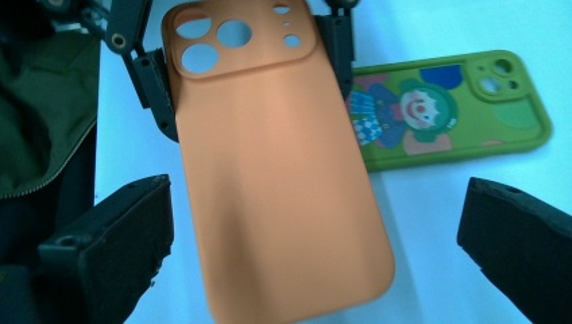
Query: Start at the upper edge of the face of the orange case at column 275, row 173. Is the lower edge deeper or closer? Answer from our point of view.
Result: Closer
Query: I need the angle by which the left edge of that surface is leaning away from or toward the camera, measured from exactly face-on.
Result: 1° toward
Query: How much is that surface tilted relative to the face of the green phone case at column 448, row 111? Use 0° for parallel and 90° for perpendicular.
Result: 7°
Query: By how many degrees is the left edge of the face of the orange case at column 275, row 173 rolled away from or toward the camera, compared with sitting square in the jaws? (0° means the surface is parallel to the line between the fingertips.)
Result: 2° toward
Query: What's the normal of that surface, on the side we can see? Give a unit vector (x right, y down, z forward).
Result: [0.04, -0.25, -0.97]
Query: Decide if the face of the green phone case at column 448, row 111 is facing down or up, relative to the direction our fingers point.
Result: Up
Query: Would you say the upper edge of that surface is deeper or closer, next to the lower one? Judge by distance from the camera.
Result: Deeper
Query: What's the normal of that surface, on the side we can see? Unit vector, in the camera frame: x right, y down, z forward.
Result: [-0.04, -0.34, -0.94]
